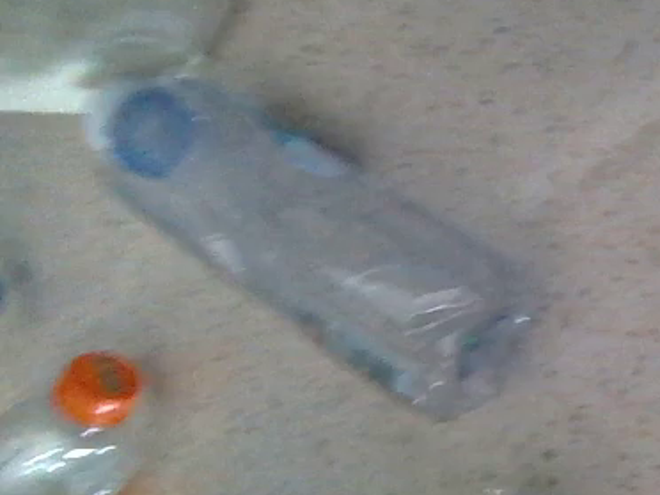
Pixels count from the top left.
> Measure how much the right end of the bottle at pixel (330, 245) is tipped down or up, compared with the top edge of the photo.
Down by 34 deg
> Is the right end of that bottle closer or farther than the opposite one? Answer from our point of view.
Closer
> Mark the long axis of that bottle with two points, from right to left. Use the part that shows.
(513, 366) and (105, 95)
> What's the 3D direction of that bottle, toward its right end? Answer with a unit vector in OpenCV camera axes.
x=0.66, y=0.45, z=-0.60
